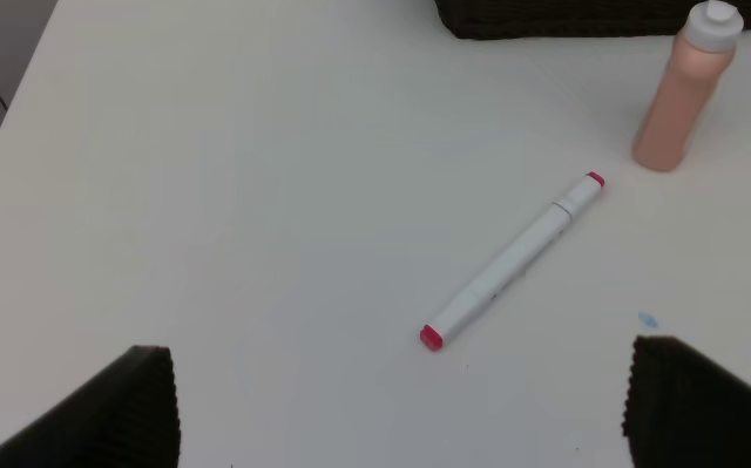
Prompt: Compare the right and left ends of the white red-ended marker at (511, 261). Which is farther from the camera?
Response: the right end

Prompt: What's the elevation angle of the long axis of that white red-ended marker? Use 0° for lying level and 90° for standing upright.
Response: 1 degree

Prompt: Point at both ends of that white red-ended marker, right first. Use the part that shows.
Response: (600, 176) and (425, 345)

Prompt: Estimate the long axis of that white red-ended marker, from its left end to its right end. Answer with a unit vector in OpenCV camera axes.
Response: x=0.71, y=-0.60, z=0.36

